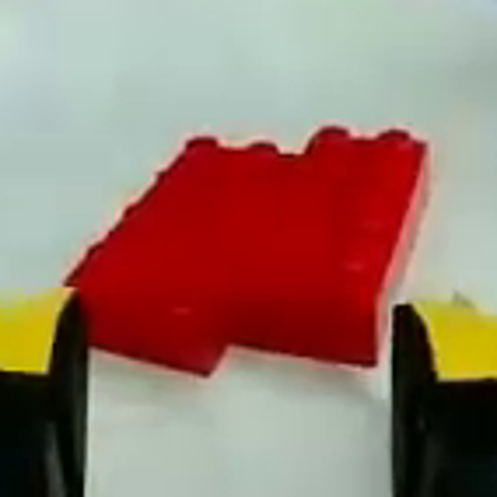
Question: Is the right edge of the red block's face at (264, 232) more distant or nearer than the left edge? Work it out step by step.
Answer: Normal (right, down, forward): (-0.13, -0.76, -0.63)
Result: nearer

